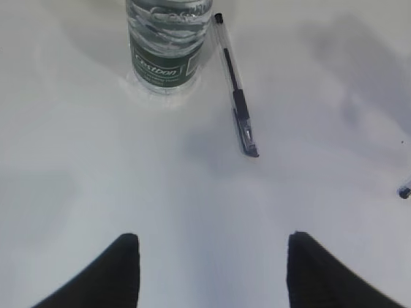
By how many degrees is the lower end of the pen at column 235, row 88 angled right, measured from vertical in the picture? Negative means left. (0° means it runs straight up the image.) 14
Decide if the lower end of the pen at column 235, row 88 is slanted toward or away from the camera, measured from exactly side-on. toward
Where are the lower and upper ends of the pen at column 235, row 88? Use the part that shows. column 252, row 158 and column 217, row 13
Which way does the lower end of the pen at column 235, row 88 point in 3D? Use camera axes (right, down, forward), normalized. x=0.20, y=0.94, z=-0.26
